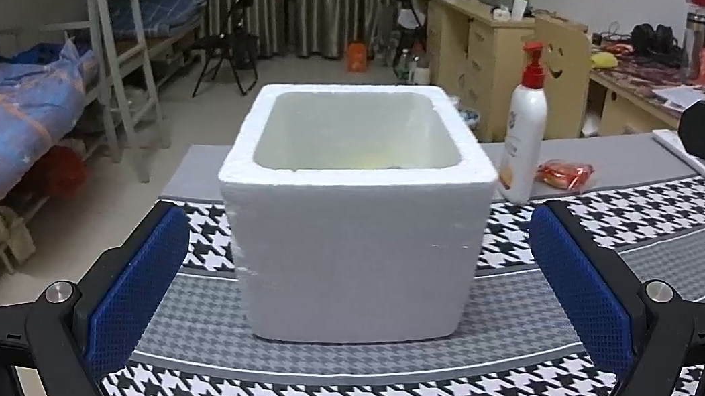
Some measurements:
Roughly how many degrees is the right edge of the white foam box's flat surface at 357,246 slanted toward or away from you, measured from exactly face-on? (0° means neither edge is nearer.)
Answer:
2° away from me
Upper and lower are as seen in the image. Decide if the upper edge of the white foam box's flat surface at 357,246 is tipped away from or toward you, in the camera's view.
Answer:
toward me
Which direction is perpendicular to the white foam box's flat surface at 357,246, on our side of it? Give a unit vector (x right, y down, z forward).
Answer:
(0.02, 0.56, -0.83)
